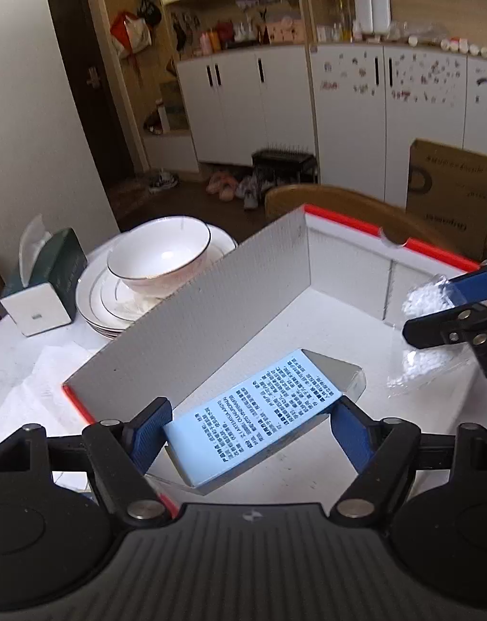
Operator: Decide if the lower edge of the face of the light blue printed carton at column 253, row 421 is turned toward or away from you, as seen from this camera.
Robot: Toward
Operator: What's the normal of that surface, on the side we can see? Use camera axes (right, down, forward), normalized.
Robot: (-0.11, -0.66, -0.74)
